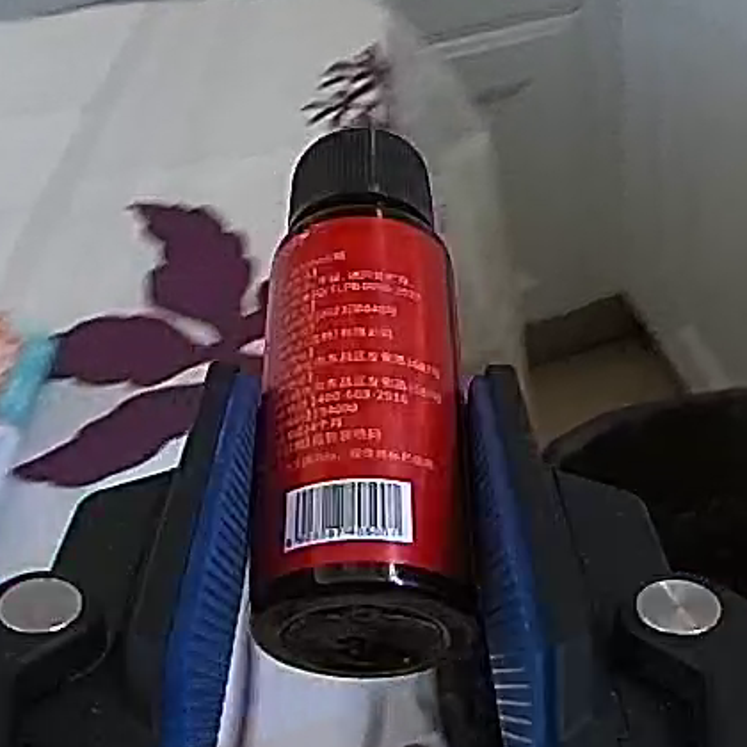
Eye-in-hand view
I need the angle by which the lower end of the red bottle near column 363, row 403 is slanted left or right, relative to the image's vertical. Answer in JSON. {"direction": "right", "degrees": 1}
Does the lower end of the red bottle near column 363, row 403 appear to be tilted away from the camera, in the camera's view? no
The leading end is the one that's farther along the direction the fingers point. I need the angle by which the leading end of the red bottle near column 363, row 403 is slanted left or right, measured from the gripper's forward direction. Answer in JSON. {"direction": "left", "degrees": 1}
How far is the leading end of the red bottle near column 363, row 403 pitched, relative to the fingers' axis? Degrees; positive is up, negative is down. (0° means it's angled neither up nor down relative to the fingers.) 26
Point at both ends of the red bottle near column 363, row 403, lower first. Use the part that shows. column 367, row 677 and column 360, row 127
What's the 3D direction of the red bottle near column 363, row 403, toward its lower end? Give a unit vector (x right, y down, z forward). [0.02, 0.80, -0.60]
